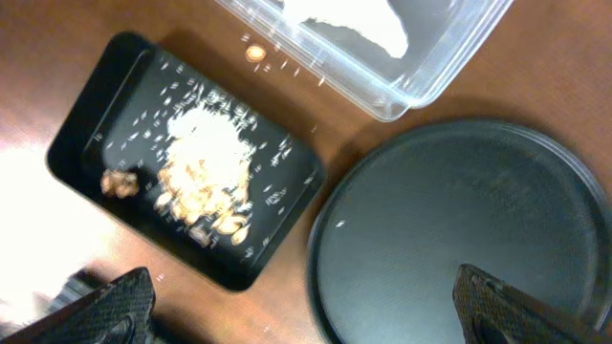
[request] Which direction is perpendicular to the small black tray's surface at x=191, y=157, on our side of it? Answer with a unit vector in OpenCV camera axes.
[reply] (-0.03, 0.10, -1.00)
